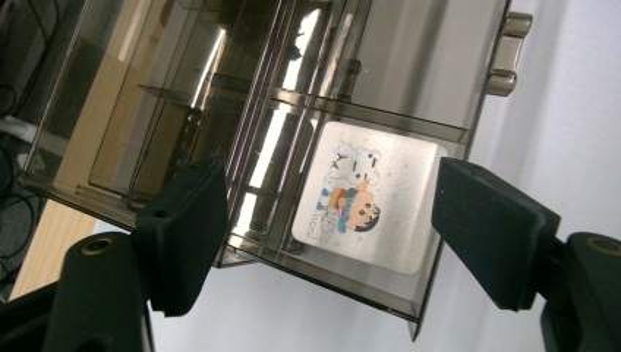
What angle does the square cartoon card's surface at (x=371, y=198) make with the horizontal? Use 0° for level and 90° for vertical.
3 deg
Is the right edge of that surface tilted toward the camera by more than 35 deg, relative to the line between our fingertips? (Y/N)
N
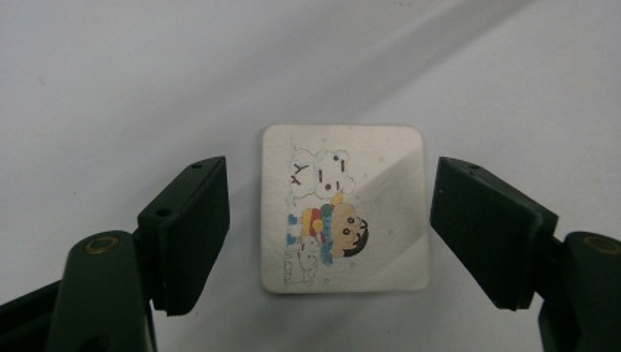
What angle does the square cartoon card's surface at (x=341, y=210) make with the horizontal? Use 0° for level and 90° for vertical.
1 deg
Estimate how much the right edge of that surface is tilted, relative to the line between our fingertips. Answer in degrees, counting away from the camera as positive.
4
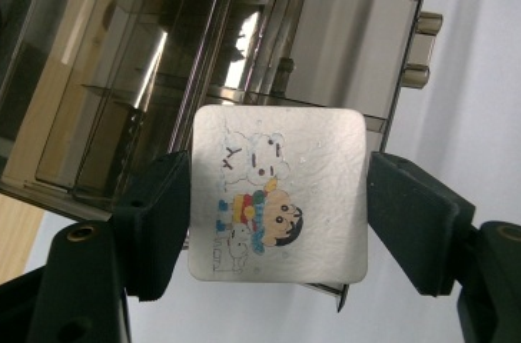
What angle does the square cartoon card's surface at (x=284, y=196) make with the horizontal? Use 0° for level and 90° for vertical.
16 deg
